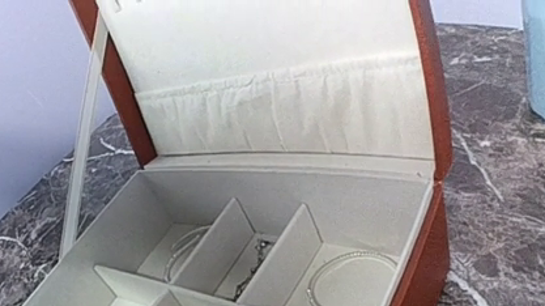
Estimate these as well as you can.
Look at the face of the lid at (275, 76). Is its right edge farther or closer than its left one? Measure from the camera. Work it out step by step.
Normal (right, down, forward): [-0.52, 0.35, -0.78]
Result: closer
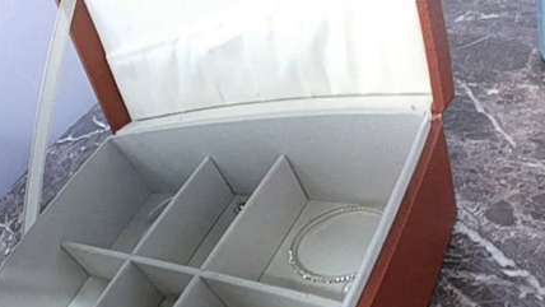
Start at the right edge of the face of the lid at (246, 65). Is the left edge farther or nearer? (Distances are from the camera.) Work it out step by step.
Normal (right, down, forward): [-0.54, 0.38, -0.75]
Result: farther
